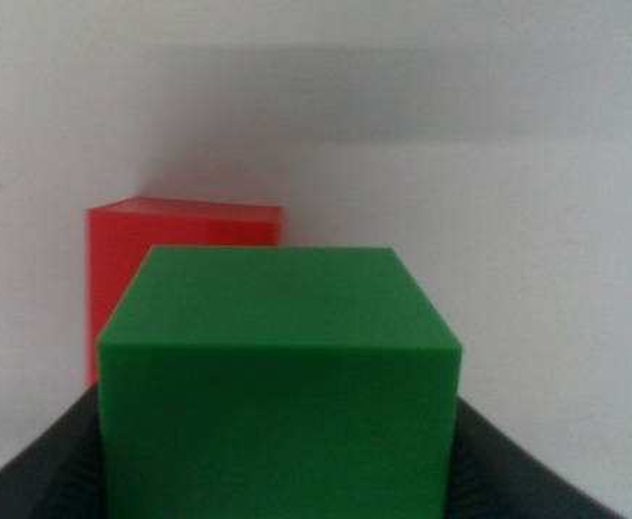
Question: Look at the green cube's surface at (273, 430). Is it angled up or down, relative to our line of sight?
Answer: Down

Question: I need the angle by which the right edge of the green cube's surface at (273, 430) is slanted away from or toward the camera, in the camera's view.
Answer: 3° away from the camera

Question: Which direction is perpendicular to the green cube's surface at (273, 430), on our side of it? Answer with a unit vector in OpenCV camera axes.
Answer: [0.11, 0.27, -0.96]

